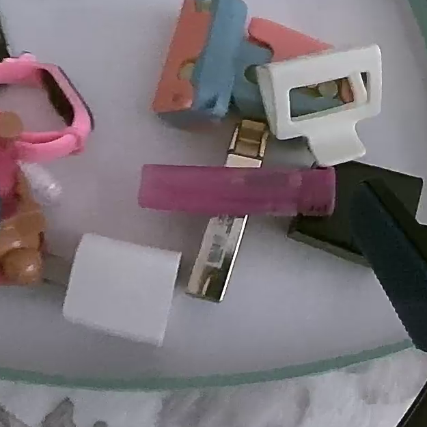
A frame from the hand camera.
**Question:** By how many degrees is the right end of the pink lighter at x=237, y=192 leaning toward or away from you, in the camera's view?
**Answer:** toward by 5 degrees

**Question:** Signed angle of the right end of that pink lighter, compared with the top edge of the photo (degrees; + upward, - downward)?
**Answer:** -2

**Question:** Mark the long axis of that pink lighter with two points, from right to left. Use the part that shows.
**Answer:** x=335, y=193 and x=138, y=186

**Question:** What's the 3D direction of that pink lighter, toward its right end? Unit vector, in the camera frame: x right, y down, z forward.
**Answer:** x=0.99, y=0.06, z=-0.14

